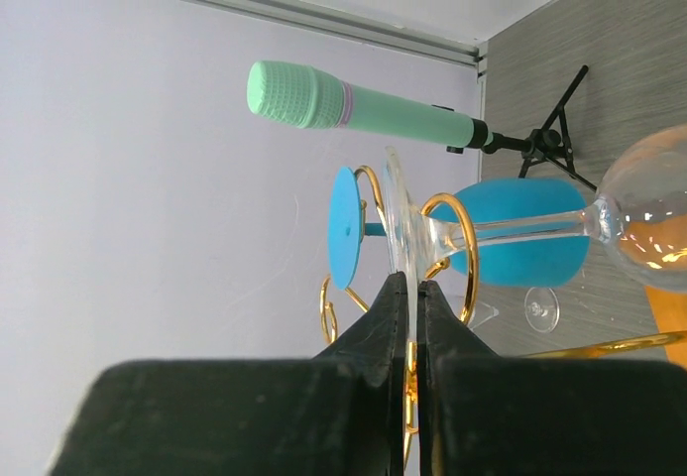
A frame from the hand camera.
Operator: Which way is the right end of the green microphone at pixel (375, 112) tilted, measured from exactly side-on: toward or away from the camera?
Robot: away from the camera
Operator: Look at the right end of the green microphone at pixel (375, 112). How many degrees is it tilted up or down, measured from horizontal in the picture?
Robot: 13° down
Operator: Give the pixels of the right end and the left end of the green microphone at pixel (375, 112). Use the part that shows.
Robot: (492, 139) and (247, 84)
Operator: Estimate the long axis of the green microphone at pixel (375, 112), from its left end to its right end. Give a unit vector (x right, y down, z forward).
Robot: [0.86, 0.00, 0.51]
